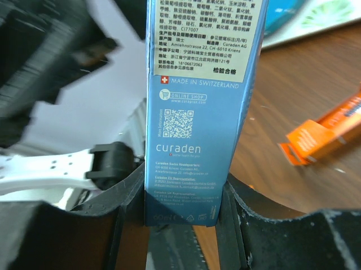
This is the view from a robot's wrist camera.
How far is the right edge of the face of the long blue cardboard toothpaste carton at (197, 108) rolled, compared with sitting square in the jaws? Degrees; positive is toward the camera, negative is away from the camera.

-5

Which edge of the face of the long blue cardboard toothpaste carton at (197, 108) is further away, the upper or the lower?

Lower

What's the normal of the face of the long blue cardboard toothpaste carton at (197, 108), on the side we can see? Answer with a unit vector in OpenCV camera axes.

[0.07, 0.40, -0.91]

